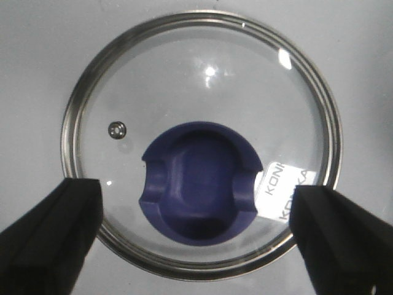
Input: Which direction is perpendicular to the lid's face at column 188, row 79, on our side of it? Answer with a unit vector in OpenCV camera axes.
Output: [-0.01, 0.22, -0.97]
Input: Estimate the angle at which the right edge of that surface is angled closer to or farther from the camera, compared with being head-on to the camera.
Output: Closer by 2 deg
